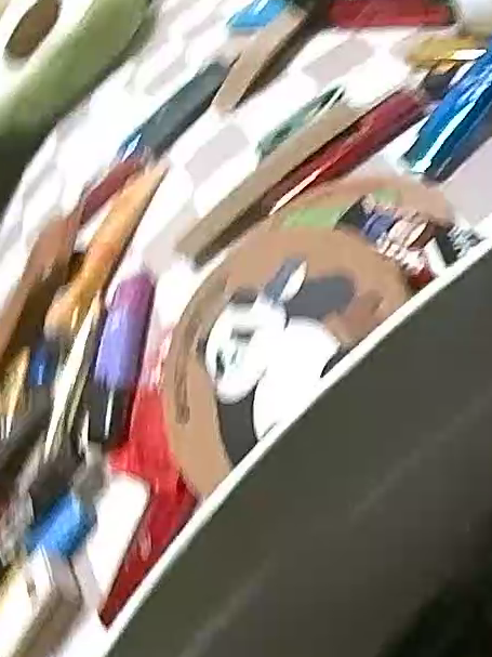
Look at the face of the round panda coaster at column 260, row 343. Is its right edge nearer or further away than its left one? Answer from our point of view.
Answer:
Nearer.
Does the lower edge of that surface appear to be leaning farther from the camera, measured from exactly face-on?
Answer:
No.
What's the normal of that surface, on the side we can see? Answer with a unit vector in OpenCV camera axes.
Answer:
[-0.50, -0.24, -0.83]
